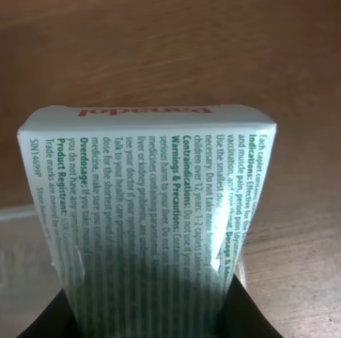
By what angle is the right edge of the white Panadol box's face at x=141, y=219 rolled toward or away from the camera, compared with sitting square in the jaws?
1° toward

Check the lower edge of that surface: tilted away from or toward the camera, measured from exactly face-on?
away

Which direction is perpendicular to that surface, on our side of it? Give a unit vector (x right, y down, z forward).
x=0.09, y=0.29, z=-0.95

